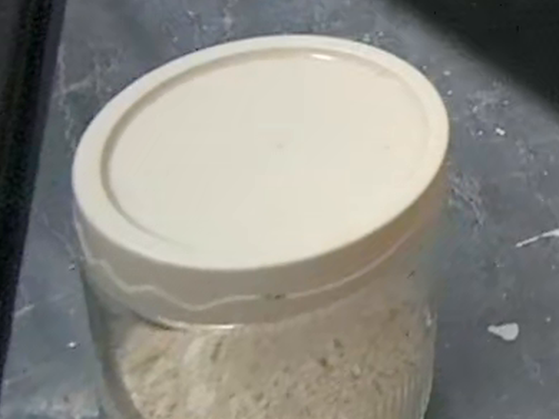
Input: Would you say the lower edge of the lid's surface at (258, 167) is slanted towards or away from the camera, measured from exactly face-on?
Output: Towards.
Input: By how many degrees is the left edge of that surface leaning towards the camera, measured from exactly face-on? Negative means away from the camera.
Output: -7
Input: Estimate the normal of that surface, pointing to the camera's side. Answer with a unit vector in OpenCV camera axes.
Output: (-0.09, -0.65, -0.75)
